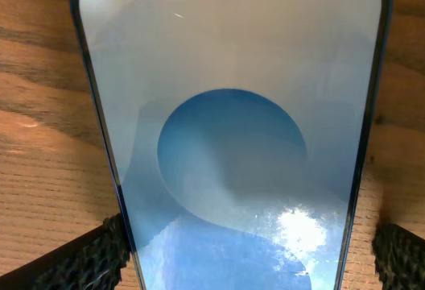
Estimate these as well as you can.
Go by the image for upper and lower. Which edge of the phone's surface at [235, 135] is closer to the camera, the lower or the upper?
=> upper
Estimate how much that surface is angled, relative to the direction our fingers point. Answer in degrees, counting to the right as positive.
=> -2
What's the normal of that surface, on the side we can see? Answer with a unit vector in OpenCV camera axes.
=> x=-0.18, y=0.40, z=-0.90
